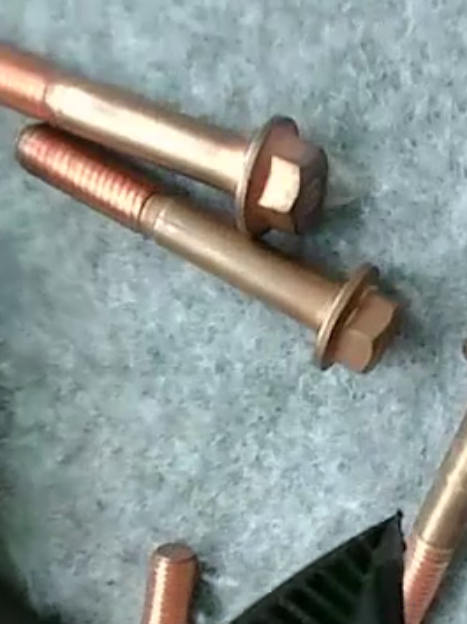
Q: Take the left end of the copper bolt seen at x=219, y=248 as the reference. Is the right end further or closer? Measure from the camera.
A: Closer
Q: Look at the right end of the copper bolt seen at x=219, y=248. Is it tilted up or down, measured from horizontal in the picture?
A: Down
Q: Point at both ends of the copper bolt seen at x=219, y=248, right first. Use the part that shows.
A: x=388, y=342 and x=18, y=137
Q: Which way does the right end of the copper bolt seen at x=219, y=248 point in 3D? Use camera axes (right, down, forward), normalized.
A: x=0.81, y=0.45, z=-0.37
